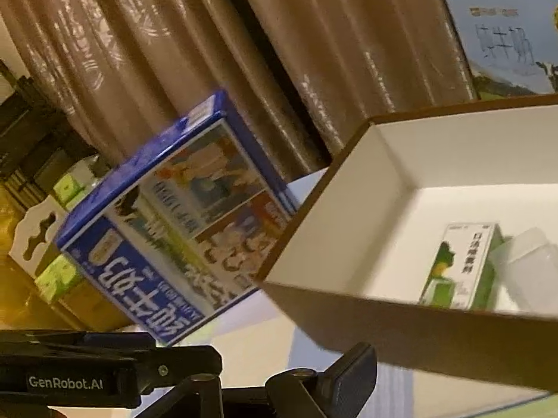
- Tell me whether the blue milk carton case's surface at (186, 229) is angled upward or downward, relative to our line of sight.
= Down
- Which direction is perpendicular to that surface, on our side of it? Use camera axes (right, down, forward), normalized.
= (0.10, 0.50, -0.86)
